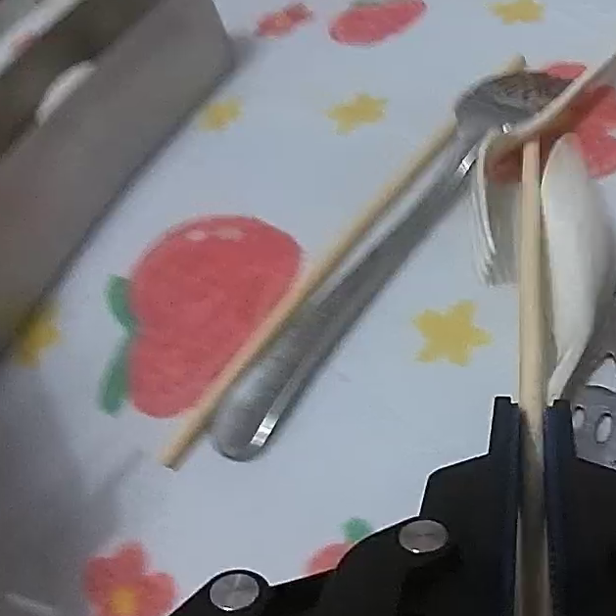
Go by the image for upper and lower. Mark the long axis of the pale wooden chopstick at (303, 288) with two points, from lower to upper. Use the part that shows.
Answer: (161, 463) and (459, 122)
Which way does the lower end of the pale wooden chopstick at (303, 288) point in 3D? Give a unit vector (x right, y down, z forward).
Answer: (-0.64, 0.73, -0.22)
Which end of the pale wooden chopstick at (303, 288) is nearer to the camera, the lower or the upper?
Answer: The lower end
